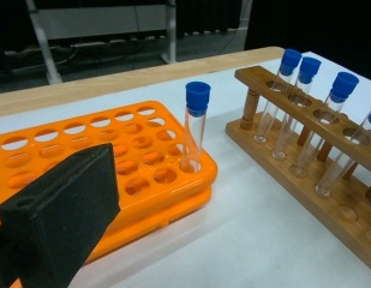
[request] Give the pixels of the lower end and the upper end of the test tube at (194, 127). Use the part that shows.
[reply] (188, 172) and (200, 81)
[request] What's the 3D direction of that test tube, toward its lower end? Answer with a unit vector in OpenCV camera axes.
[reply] [-0.08, 0.74, 0.67]
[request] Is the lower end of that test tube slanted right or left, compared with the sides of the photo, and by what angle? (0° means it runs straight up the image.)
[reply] left by 7°
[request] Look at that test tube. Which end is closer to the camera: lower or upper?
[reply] the upper end
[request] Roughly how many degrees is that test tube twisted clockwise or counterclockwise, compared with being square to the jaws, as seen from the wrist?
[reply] clockwise by 10°
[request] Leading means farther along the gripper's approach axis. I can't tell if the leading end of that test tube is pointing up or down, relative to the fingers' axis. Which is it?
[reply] down
